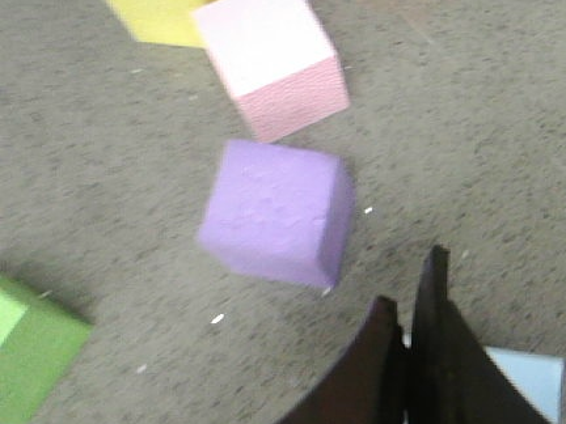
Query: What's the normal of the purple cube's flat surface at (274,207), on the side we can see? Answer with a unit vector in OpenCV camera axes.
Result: [-0.20, -0.33, -0.92]
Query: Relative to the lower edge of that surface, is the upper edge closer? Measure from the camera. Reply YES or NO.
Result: NO
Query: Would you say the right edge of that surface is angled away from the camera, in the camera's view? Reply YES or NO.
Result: NO
